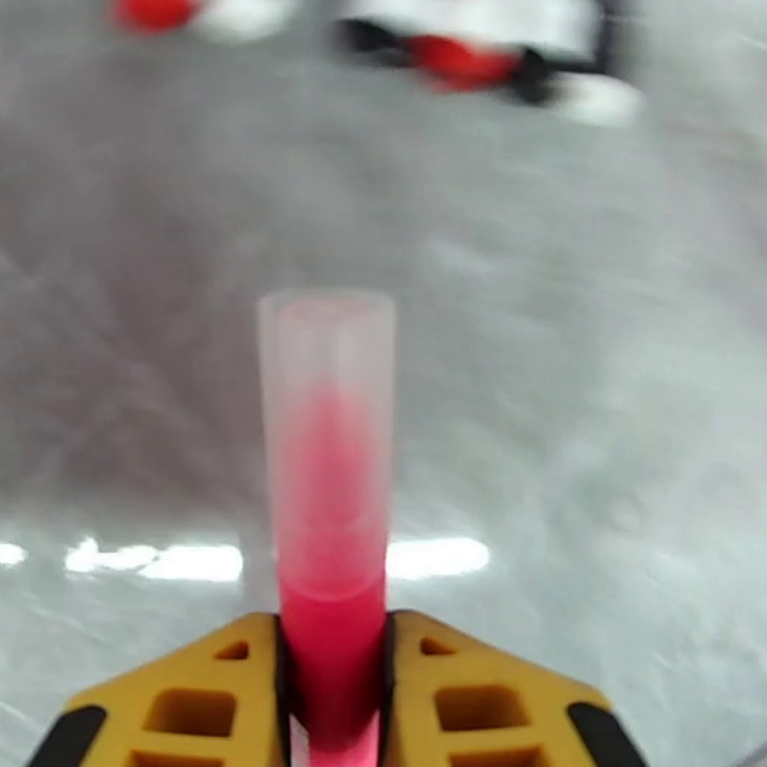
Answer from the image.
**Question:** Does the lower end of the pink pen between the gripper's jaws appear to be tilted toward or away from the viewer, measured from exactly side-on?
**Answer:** Away

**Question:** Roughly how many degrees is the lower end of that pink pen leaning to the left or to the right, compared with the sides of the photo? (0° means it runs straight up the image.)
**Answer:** Right by 2 degrees

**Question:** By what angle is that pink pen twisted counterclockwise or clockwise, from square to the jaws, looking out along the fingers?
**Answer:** CCW by 1 degree

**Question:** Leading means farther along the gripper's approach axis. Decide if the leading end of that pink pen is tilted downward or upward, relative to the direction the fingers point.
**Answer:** Up

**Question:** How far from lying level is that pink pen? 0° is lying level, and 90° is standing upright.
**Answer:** 2 degrees

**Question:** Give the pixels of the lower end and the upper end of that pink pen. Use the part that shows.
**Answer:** x=338, y=764 and x=326, y=292

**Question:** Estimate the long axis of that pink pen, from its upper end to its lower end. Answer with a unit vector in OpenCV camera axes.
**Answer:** x=0.00, y=0.96, z=0.29

